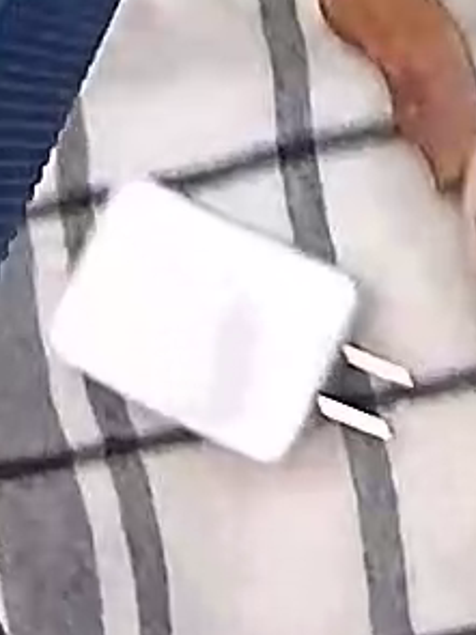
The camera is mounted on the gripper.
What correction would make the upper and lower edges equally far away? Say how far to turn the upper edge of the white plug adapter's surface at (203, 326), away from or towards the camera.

turn it away from the camera by 2°

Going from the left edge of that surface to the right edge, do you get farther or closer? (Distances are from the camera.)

closer

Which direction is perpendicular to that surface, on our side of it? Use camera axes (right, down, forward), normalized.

[-0.23, 0.02, -0.97]

